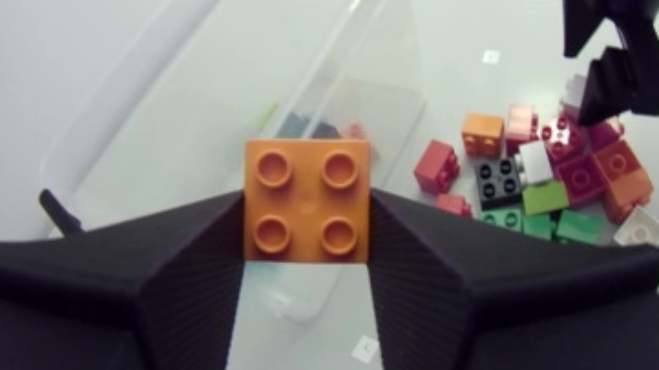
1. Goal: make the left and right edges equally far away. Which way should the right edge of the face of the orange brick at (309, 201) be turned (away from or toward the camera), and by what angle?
turn it 1° toward the camera
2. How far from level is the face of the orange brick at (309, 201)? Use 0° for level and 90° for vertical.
37°
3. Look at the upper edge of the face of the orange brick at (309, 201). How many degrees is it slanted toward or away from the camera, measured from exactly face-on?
2° toward
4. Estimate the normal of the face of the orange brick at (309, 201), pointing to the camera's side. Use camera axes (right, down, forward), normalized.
x=0.06, y=0.00, z=-1.00
